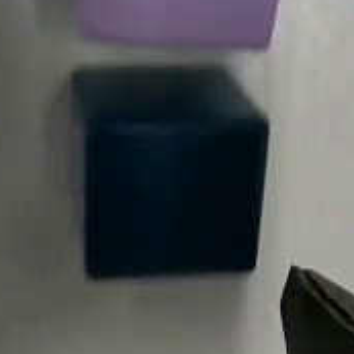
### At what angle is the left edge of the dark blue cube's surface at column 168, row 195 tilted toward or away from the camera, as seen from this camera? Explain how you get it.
Normal (right, down, forward): x=0.19, y=0.40, z=-0.90
Result: 11° toward

